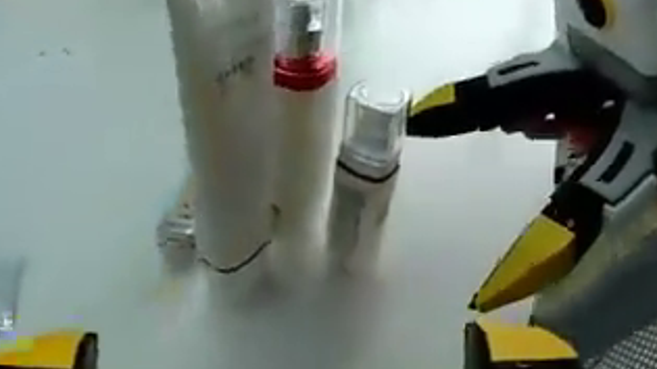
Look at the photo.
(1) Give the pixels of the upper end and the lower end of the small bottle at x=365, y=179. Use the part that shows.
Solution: x=382, y=86 and x=345, y=270
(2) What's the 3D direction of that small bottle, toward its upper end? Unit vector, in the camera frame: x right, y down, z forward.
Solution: x=0.12, y=-0.82, z=-0.56
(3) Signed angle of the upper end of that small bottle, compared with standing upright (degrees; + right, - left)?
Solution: 0
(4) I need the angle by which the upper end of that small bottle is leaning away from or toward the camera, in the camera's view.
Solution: 34 degrees toward
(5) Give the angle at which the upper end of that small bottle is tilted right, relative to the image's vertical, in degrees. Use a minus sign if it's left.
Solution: 12
